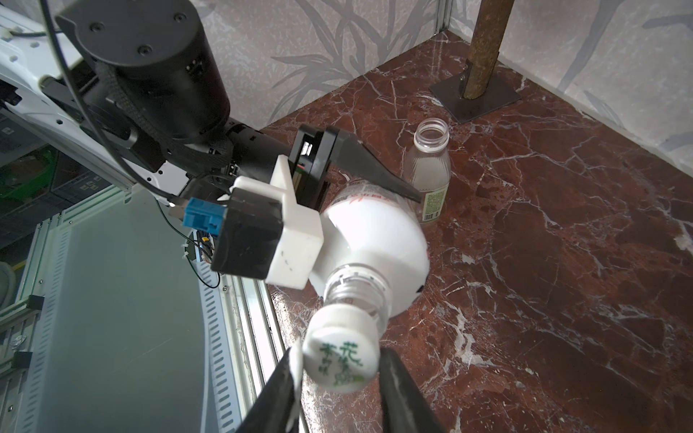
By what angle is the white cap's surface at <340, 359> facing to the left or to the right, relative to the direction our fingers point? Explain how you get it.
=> Normal (right, down, forward): x=-0.12, y=0.25, z=-0.96
Fingers: x=-0.02, y=-0.44, z=0.90
Result: 8 deg to the left
